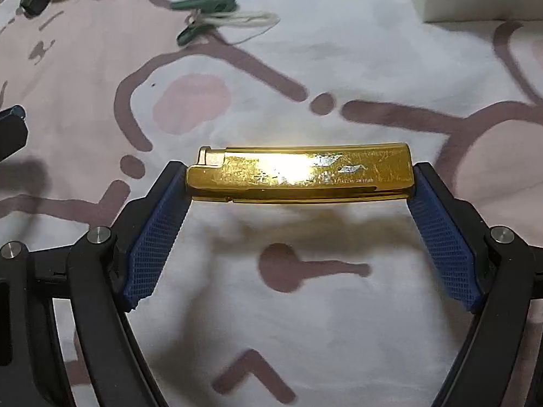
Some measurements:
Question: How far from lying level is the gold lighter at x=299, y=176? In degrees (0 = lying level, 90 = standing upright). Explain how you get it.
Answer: Ends: left x=185, y=173; right x=413, y=171
Axis, right to left (right, down, forward): x=-0.99, y=-0.01, z=0.11
Up: x=-0.19, y=-0.37, z=-0.91
Result: 5 degrees

